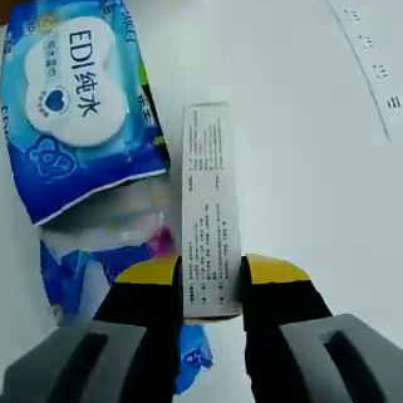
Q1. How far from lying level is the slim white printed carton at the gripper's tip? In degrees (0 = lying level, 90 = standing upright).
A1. 23°

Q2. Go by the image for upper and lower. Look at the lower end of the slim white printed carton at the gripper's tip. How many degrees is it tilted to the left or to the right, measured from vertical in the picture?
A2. 0°

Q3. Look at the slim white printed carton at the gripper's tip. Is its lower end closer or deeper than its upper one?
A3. Closer

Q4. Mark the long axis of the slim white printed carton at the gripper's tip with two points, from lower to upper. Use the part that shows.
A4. column 211, row 322 and column 210, row 103

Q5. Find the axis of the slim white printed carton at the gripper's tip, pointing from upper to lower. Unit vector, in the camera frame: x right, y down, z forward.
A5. [-0.01, 0.92, -0.40]

